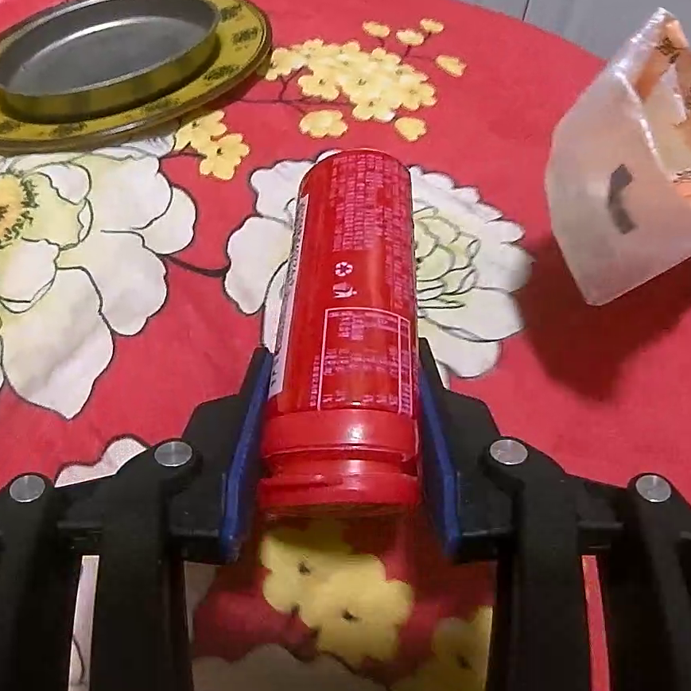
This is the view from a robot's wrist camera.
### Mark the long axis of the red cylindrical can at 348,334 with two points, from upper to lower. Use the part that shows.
358,149 and 335,518

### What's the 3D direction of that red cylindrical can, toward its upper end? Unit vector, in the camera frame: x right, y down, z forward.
x=0.06, y=-0.90, z=0.44

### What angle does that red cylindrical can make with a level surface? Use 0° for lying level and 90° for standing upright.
3°

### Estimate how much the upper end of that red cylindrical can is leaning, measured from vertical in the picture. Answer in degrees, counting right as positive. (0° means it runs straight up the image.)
3

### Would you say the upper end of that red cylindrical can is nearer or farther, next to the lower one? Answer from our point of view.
Farther

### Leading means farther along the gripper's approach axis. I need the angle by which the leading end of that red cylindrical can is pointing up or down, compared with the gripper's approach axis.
Up by 37°

